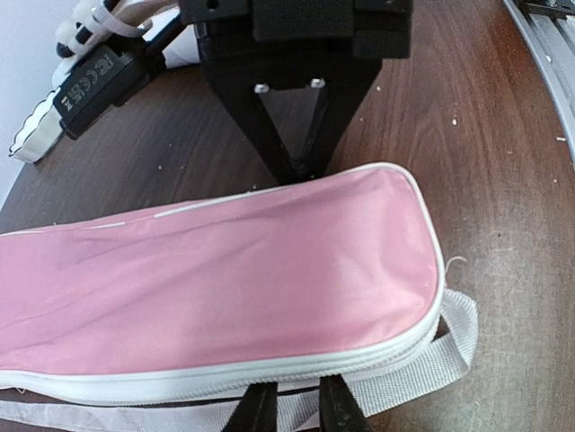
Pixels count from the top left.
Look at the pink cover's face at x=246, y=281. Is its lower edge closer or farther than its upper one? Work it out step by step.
Normal (right, down, forward): x=-0.38, y=-0.63, z=-0.68
Result: closer

